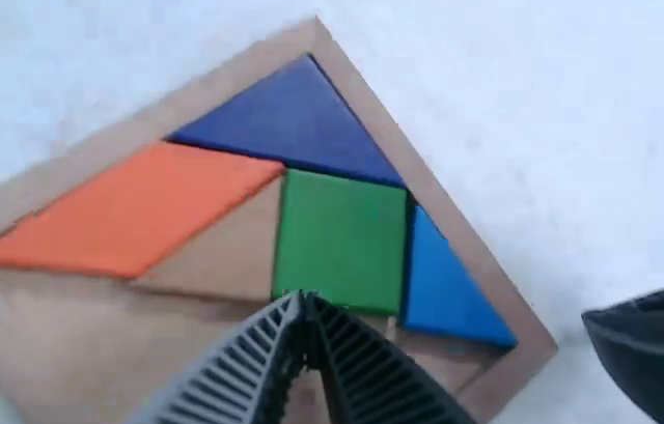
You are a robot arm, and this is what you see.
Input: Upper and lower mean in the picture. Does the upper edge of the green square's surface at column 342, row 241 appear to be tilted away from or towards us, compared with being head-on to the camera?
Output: away
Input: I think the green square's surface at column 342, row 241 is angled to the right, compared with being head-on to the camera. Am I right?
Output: yes
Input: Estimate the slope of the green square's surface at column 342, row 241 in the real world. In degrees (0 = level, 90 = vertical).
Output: 2 degrees
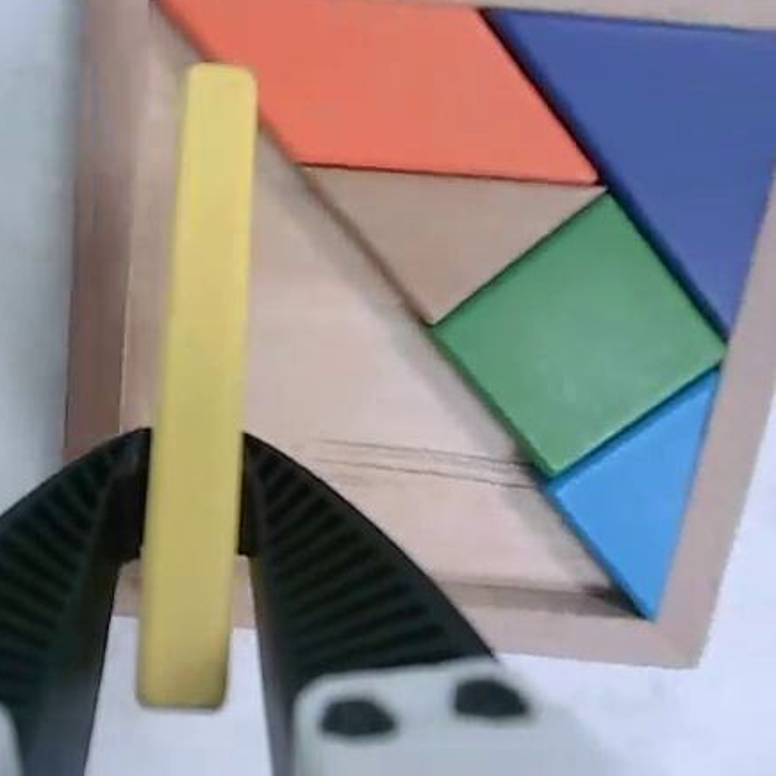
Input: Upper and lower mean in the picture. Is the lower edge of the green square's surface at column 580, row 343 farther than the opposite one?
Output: yes
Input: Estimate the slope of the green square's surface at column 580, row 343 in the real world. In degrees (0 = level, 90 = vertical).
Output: 3 degrees
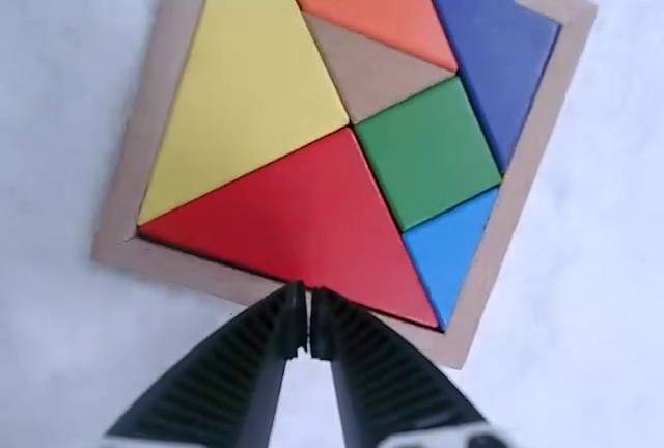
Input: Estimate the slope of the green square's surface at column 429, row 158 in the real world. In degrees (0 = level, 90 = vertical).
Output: 1 degree
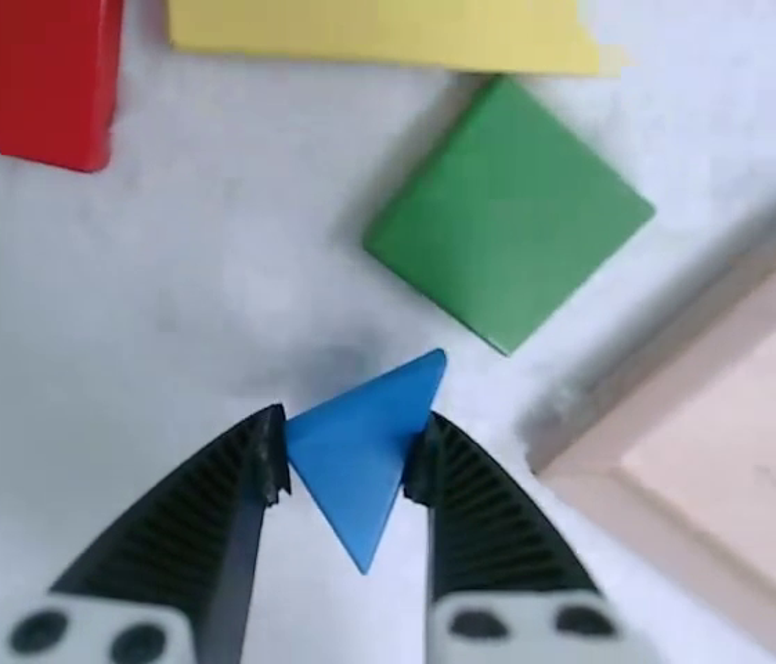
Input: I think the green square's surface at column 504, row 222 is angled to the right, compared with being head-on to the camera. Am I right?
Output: yes
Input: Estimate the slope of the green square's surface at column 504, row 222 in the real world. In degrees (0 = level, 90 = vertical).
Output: 4 degrees
